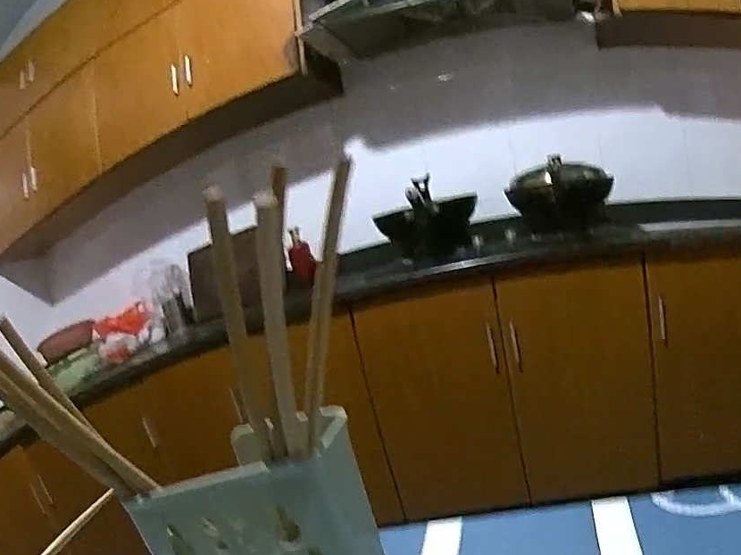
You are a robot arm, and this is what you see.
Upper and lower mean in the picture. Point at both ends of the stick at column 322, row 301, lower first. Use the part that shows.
column 312, row 451 and column 346, row 154

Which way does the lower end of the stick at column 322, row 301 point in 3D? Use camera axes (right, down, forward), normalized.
(-0.12, 0.98, 0.19)

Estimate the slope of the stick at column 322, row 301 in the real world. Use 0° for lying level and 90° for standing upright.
69 degrees

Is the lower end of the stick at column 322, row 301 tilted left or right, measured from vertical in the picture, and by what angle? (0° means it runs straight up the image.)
left by 7 degrees

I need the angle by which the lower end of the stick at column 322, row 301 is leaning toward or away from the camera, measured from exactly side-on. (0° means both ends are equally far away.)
away from the camera by 14 degrees

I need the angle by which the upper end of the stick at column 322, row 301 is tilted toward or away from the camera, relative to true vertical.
toward the camera by 11 degrees

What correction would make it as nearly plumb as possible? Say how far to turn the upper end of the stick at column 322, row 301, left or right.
turn it left by 19 degrees

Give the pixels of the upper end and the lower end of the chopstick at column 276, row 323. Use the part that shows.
column 268, row 191 and column 294, row 456

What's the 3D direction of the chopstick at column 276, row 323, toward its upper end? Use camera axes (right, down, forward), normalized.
(0.01, -0.88, -0.47)

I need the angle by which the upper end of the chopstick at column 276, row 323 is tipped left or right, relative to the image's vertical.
left by 6 degrees

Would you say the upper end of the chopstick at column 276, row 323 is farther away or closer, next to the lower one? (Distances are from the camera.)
closer

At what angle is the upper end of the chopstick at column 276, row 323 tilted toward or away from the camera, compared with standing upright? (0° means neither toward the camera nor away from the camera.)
toward the camera by 28 degrees

